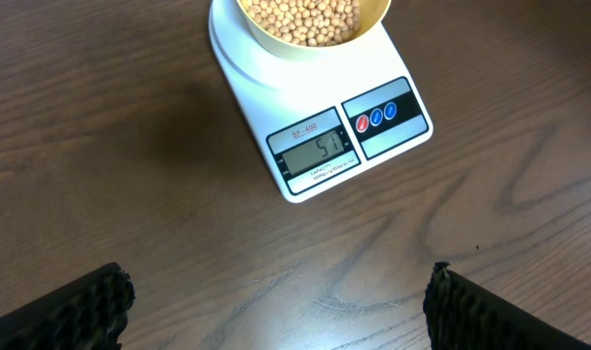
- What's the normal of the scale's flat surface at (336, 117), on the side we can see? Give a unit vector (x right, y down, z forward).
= [0.17, -0.07, -0.98]
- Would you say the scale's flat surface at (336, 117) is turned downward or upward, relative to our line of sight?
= up
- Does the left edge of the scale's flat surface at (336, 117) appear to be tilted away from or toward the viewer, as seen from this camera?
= toward
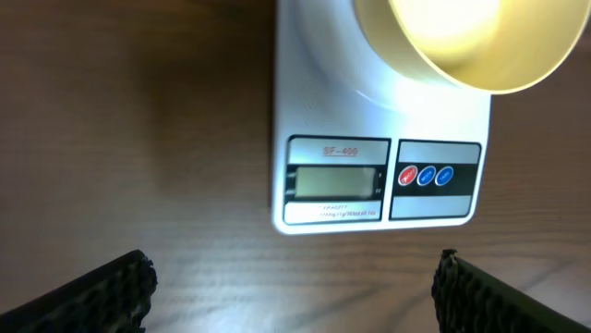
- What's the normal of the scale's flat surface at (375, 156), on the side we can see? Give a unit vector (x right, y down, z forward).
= [0.25, 0.20, -0.95]
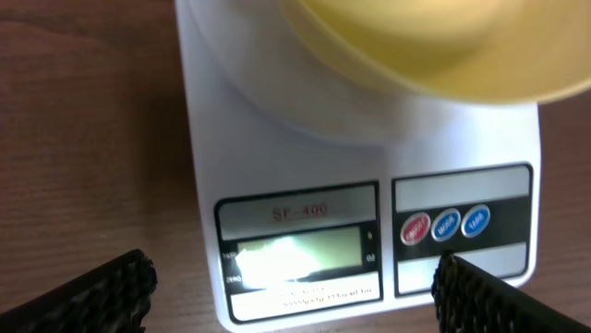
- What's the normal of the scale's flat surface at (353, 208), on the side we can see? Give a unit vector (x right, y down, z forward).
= [0.13, 0.15, -0.98]
